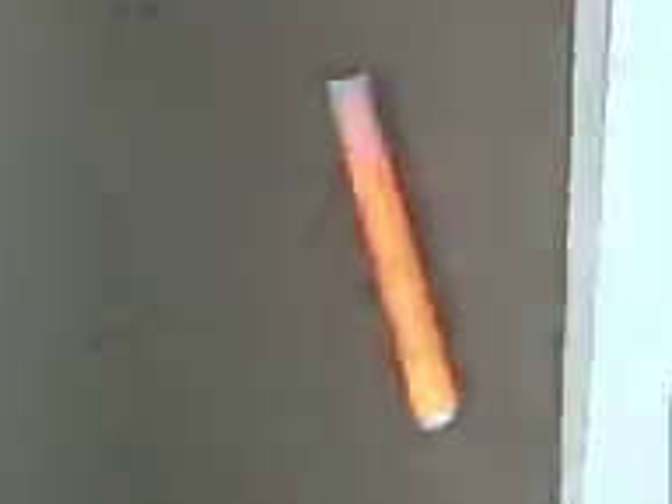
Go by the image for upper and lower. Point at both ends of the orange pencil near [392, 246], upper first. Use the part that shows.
[345, 75] and [442, 426]
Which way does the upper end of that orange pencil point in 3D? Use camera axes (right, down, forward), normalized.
[-0.27, -0.93, -0.26]
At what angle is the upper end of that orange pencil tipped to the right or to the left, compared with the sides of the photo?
15° left
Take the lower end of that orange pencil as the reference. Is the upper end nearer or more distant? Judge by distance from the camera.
Nearer
